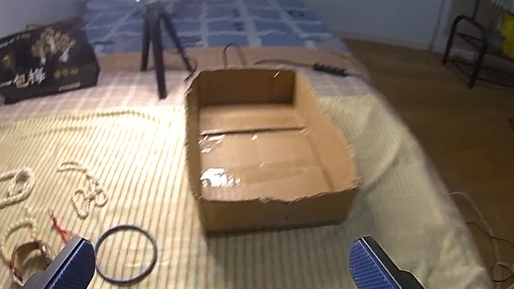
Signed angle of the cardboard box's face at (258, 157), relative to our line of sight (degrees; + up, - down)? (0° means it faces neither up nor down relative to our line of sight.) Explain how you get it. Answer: Normal (right, down, forward): x=0.06, y=-0.76, z=-0.64
Result: 48
